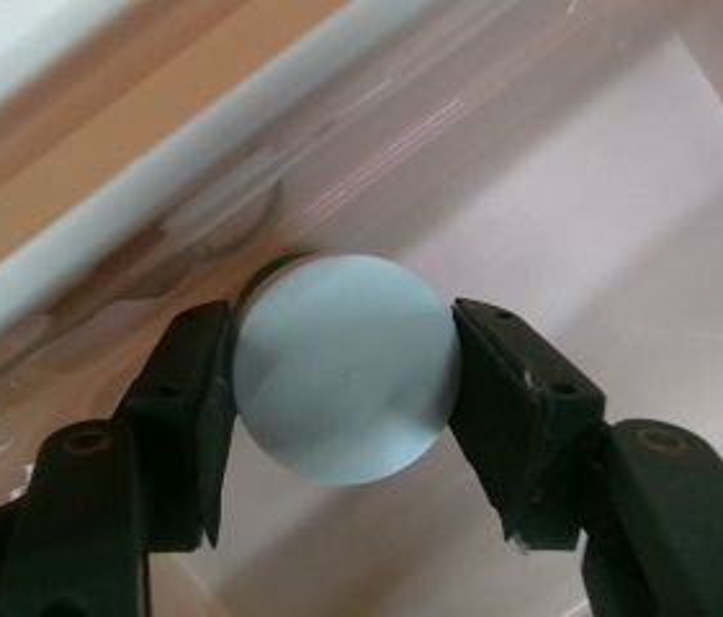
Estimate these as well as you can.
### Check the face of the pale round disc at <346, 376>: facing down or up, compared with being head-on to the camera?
down

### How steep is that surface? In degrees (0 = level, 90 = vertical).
1 degree

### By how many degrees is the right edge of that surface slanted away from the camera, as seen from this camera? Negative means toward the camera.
11

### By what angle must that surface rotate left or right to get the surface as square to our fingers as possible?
turn it left by 5 degrees

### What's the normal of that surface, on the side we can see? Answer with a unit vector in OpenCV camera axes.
(0.22, 0.10, -0.97)

